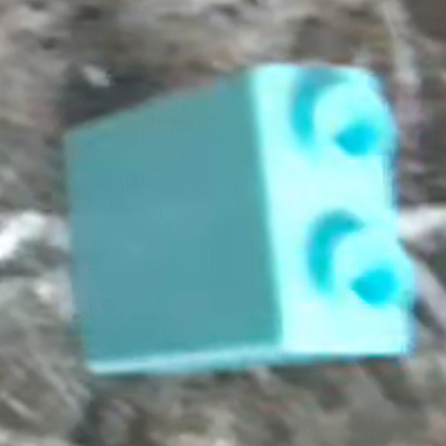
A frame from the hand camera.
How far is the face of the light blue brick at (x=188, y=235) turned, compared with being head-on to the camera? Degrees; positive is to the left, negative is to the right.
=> 52
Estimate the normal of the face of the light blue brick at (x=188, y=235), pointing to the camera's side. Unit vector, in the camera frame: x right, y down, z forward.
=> (-0.78, -0.01, -0.62)
